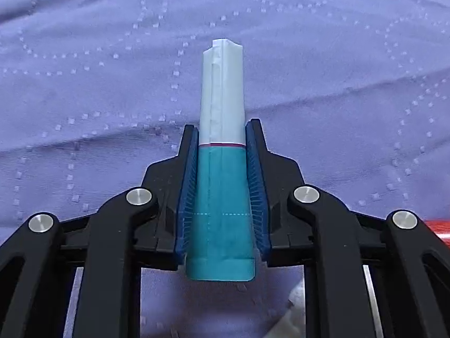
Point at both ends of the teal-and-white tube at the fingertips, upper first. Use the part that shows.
(x=224, y=38) and (x=221, y=281)
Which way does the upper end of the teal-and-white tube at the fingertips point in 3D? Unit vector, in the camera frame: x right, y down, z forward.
x=0.01, y=-0.92, z=0.38
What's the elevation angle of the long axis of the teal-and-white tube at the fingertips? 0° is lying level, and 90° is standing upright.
0°
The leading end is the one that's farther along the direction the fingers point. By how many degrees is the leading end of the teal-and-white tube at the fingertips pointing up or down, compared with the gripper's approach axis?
32° up
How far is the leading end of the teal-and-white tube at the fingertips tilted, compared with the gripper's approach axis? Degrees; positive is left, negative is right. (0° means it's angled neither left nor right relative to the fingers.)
-1
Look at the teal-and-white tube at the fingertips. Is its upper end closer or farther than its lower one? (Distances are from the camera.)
farther
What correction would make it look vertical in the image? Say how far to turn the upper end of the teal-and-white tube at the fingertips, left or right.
turn it 1° left
